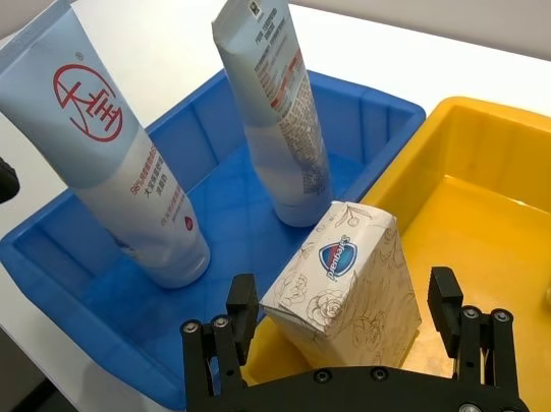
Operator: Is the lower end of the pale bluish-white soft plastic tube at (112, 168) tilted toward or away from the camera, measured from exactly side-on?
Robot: away
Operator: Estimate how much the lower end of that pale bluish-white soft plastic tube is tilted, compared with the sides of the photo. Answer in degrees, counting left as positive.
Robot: -35
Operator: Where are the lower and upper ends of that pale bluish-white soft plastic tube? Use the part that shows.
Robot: (192, 282) and (4, 15)
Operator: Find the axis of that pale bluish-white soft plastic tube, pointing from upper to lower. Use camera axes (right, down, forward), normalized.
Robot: (0.21, 0.68, 0.70)
